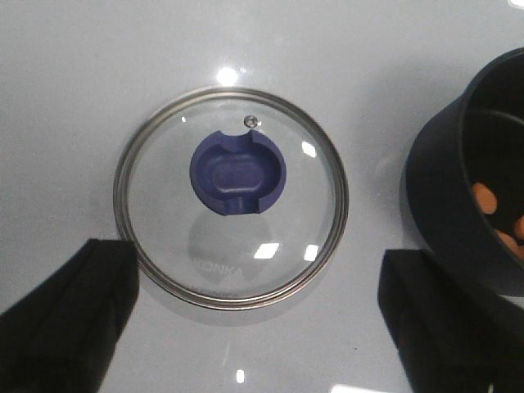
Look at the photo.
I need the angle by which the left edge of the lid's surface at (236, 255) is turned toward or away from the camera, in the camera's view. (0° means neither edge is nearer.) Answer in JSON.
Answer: {"direction": "toward", "degrees": 3}
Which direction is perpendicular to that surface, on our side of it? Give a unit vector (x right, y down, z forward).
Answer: x=0.11, y=-0.21, z=-0.97
